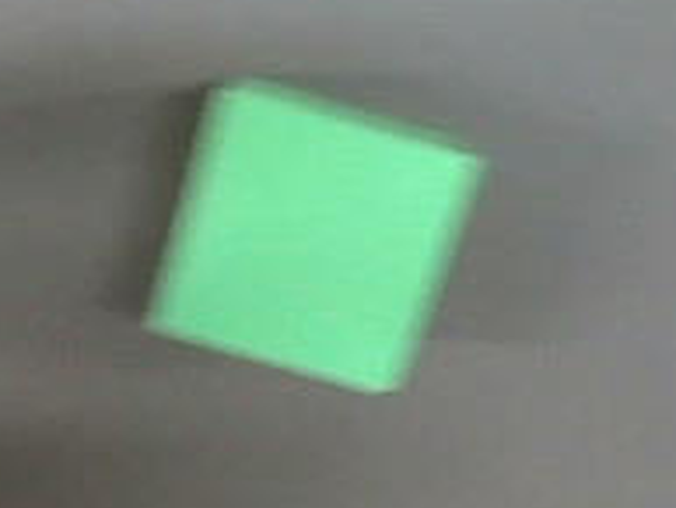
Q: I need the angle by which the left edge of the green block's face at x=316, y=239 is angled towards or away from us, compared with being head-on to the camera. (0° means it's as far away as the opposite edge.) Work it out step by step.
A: Normal (right, down, forward): [0.06, 0.19, -0.98]
Result: towards by 3°
